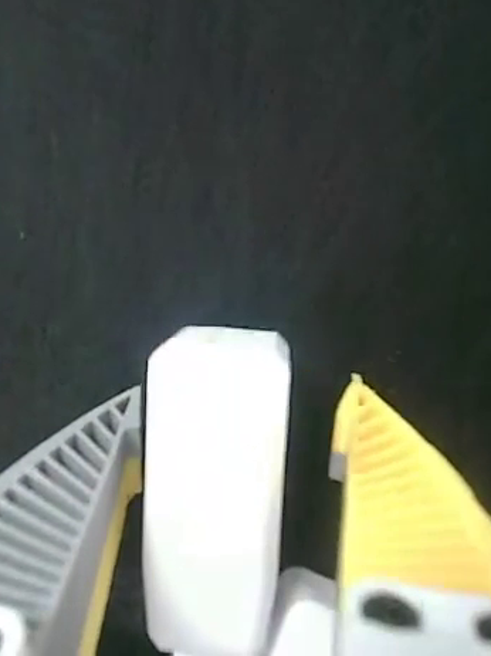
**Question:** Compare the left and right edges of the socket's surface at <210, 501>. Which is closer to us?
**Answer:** Right

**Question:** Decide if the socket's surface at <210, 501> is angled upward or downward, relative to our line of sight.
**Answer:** Down

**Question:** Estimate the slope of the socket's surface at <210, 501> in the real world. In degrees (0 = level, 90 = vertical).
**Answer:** 16°

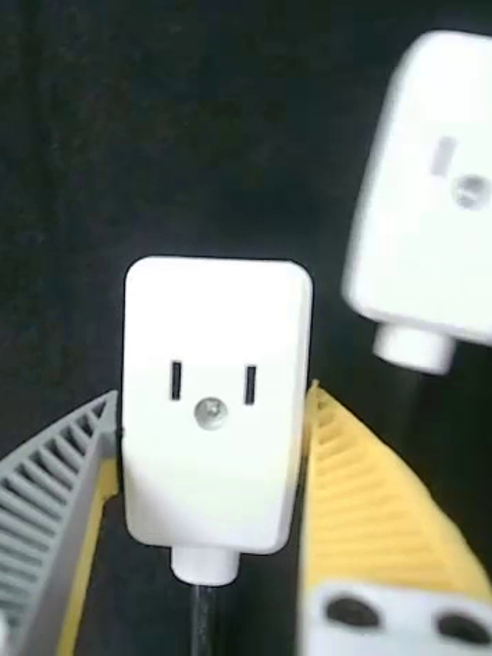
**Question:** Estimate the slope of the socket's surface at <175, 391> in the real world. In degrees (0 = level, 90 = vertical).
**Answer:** 5°

